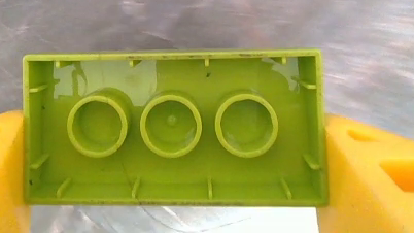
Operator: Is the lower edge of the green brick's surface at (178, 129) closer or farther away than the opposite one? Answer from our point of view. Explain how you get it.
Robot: Normal (right, down, forward): [0.01, 0.17, -0.99]
Result: Farther away.
